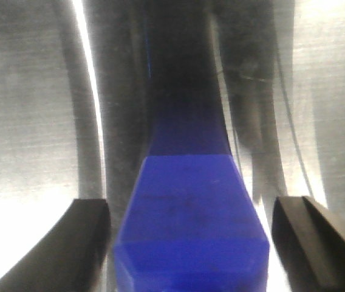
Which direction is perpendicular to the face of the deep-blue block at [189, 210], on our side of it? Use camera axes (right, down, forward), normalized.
(-0.04, -0.94, -0.34)

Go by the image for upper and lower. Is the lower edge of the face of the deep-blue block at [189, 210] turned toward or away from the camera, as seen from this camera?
toward the camera

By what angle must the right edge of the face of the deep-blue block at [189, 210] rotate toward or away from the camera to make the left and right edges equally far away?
turn it away from the camera by 2 deg

